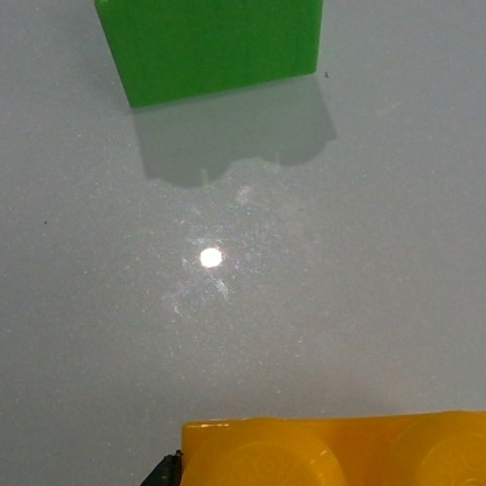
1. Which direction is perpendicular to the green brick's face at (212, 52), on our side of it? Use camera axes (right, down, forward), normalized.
[0.16, 0.89, -0.42]
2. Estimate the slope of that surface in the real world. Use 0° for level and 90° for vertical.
85°.
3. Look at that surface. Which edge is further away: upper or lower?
Lower.
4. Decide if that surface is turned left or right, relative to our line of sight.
Right.
